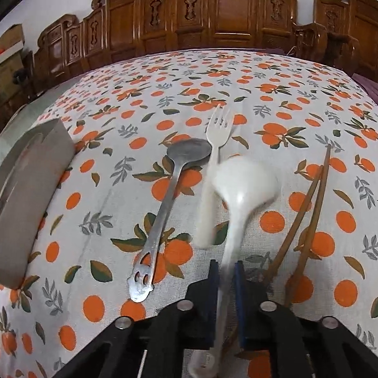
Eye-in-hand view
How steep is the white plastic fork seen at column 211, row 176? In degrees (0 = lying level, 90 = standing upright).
0 degrees
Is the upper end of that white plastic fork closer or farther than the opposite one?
farther
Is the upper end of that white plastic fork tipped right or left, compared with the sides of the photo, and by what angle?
9 degrees right
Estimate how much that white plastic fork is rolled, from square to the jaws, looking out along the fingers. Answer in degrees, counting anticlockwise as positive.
-5
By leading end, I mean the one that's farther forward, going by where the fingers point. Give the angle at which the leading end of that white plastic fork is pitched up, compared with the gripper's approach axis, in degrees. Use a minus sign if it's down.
46
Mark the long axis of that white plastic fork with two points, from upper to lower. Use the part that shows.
column 222, row 106 and column 201, row 248
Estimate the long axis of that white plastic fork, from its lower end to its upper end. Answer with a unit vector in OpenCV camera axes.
[0.17, -0.79, 0.59]
